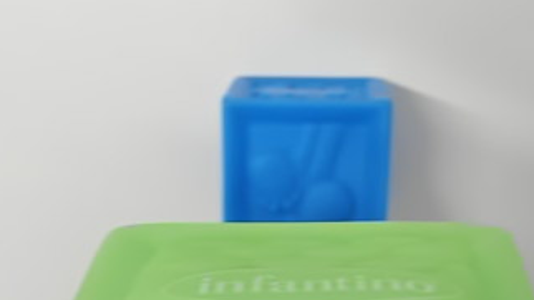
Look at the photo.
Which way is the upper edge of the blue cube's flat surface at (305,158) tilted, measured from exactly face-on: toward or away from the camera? Toward.
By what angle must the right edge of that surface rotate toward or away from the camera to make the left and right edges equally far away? Turn it 3 degrees away from the camera.
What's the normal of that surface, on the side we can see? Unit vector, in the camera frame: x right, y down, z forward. (-0.10, 0.25, -0.96)
